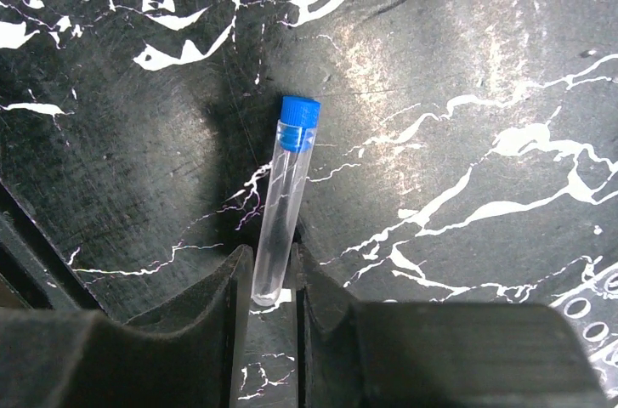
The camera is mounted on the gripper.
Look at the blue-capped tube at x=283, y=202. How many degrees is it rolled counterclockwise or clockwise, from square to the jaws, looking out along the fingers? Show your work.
Ends: upper x=303, y=98; lower x=264, y=306
Axis, lower to upper (right, down, forward): (0.20, -0.90, -0.39)
Fingers: (-0.05, -0.76, 0.65)
Result: 11 degrees CW.
